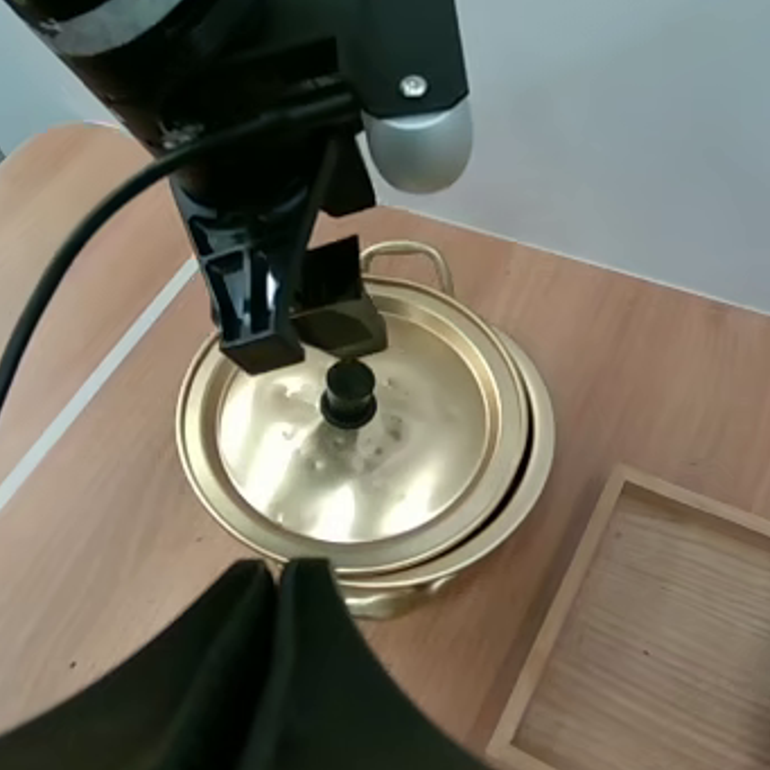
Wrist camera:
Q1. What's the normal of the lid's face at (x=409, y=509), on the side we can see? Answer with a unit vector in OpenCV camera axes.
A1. x=-0.10, y=-0.56, z=-0.82

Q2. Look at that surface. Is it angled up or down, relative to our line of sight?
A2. up

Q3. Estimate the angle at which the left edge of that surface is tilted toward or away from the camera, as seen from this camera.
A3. away from the camera by 5°

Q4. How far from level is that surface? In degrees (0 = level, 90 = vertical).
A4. 2°

